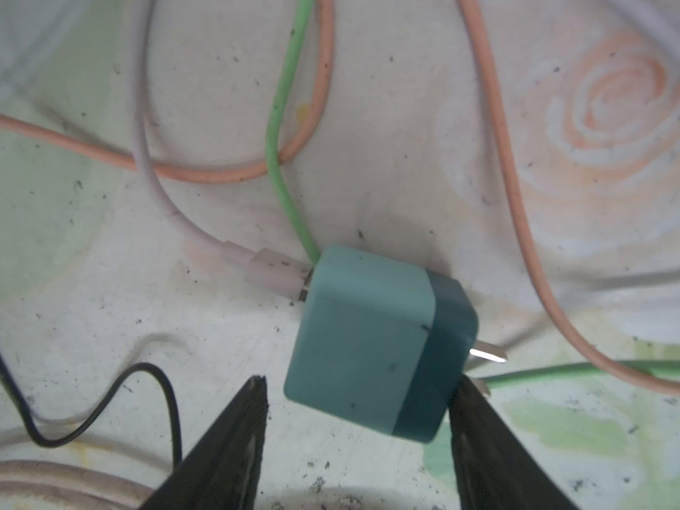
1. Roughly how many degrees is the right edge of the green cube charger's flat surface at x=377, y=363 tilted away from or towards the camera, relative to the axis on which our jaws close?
Towards by 5°
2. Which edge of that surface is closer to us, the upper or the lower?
Upper
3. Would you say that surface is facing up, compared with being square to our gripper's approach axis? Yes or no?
Yes
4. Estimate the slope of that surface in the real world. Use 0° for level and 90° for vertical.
5°
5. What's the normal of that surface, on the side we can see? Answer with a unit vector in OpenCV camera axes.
(-0.12, 0.32, -0.94)
